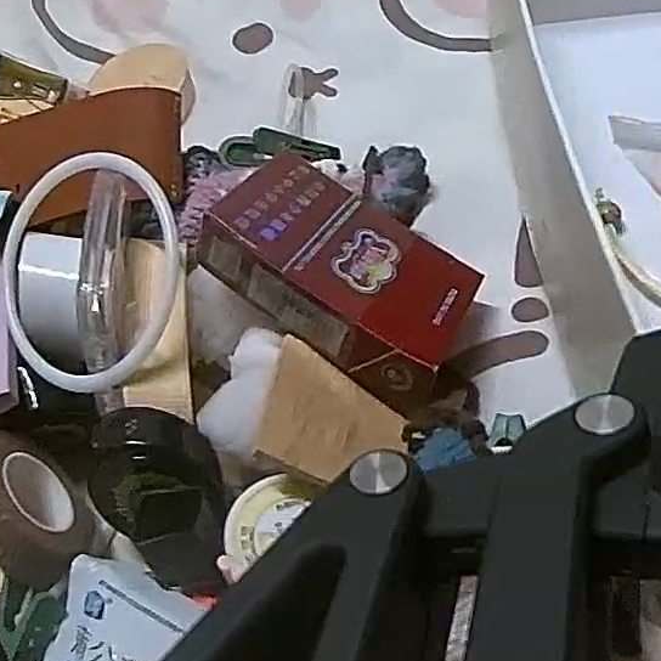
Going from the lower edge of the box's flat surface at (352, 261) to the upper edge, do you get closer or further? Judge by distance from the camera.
further
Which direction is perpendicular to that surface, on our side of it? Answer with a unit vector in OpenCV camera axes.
x=0.26, y=-0.63, z=-0.73
